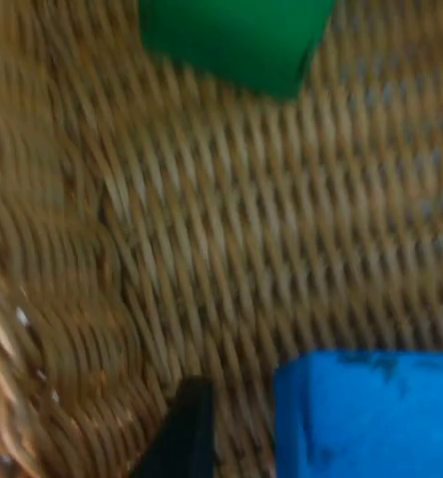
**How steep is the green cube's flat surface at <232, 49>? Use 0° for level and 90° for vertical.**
87 deg

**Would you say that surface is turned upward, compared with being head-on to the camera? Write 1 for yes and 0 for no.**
0

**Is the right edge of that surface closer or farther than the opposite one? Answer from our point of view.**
Closer

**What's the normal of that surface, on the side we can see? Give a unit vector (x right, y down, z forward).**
(-0.36, 0.91, -0.22)

